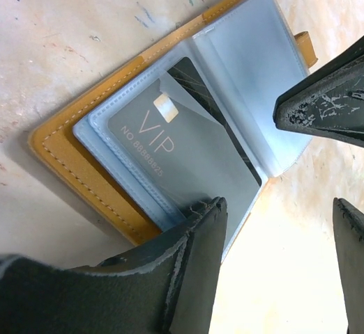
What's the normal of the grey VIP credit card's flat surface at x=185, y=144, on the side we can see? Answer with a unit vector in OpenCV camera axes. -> [0.62, -0.05, -0.78]
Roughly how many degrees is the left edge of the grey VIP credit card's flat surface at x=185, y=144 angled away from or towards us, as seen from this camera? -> towards by 39 deg
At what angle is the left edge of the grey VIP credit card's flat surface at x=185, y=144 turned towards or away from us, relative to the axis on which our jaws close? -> towards by 56 deg
